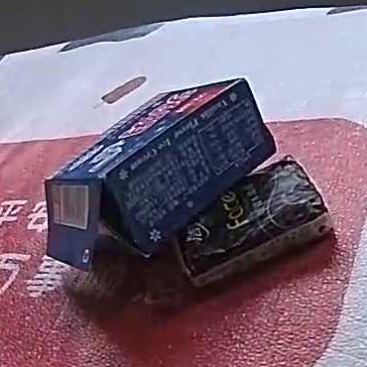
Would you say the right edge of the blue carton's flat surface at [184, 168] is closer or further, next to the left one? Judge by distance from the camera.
Further
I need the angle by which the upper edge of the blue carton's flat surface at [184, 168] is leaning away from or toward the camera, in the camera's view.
2 degrees toward
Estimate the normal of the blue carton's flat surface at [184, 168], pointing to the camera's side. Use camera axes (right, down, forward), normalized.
x=0.48, y=0.05, z=-0.88
